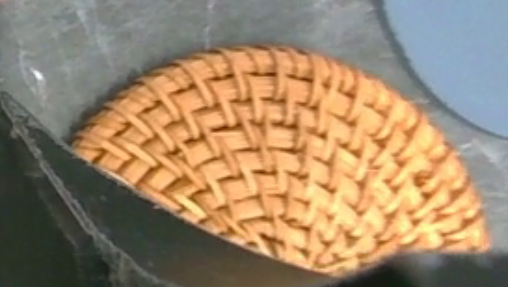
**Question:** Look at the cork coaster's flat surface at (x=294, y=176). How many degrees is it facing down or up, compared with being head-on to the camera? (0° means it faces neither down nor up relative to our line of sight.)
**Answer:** 10 deg down.

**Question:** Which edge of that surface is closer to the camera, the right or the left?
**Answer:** The left edge.

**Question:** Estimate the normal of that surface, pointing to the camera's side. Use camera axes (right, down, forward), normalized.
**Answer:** (0.48, 0.11, -0.87)

